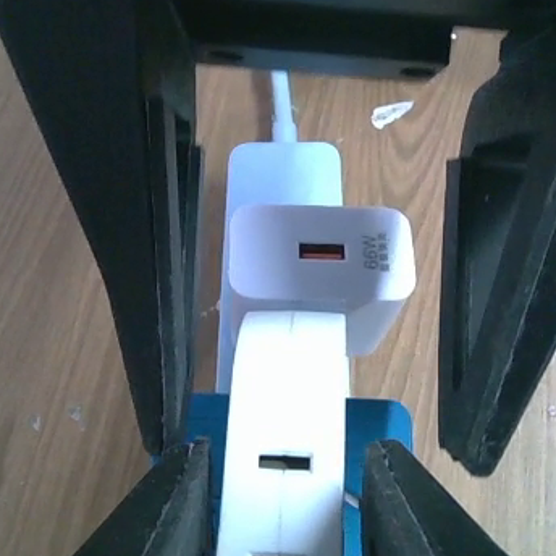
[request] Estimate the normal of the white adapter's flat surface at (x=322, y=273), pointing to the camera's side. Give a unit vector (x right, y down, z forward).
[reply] [0.03, -0.40, -0.92]
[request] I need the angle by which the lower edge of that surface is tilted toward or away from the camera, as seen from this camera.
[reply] 24° toward.
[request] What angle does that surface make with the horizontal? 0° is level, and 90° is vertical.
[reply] 3°.
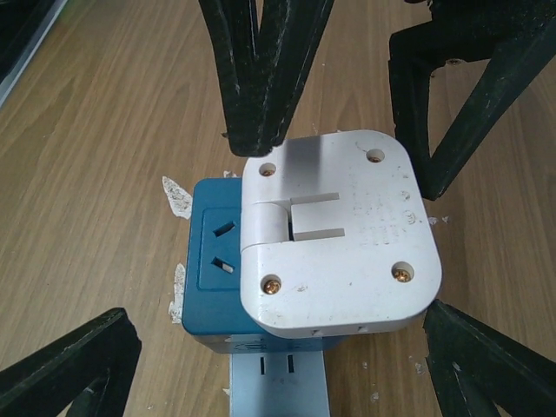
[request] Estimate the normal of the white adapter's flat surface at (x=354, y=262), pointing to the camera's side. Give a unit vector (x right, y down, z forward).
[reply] [-0.17, -0.47, -0.87]
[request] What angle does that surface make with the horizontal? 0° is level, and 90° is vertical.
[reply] 11°.
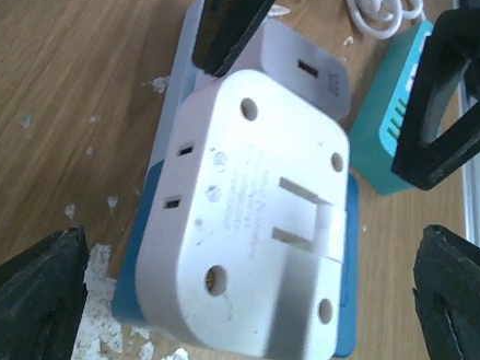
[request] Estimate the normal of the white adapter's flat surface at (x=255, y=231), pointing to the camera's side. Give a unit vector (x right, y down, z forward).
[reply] [0.66, -0.12, -0.74]
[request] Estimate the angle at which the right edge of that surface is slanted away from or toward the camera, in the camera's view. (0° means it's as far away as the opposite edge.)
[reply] 43° away.
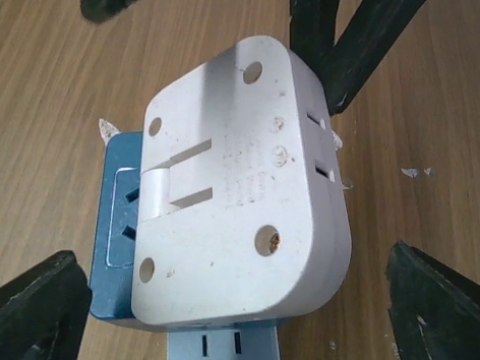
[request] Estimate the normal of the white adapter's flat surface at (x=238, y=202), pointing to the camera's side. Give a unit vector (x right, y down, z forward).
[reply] [-0.63, -0.25, -0.74]
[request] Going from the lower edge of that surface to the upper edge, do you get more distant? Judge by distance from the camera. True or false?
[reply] True.
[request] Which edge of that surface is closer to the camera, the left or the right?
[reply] Right.
